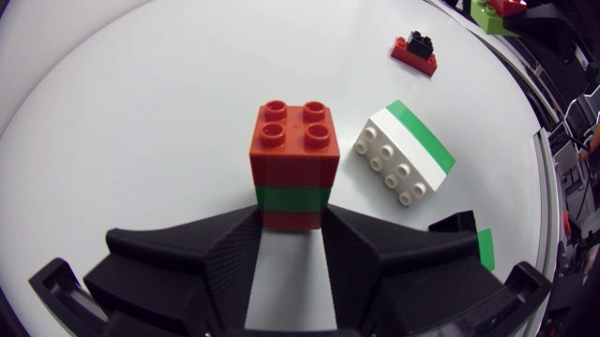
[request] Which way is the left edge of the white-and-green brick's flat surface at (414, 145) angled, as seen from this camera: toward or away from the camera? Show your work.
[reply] Normal (right, down, forward): [0.11, -0.44, -0.89]
Result: Toward the camera.
